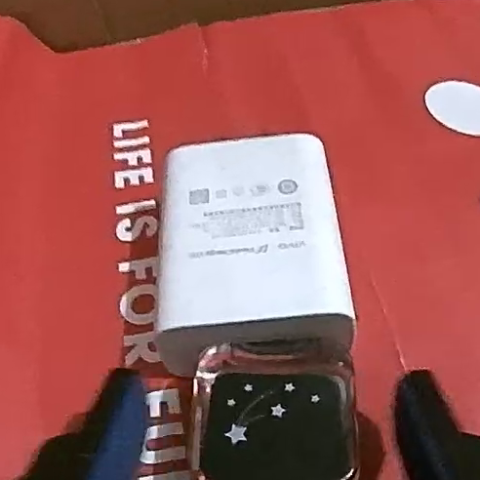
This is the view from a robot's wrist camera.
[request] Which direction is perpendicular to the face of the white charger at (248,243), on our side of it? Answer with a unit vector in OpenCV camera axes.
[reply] [-0.09, -0.62, -0.78]
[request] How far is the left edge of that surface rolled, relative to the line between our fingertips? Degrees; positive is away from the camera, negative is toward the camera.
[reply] 4
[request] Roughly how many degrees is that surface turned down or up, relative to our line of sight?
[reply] up by 38 degrees
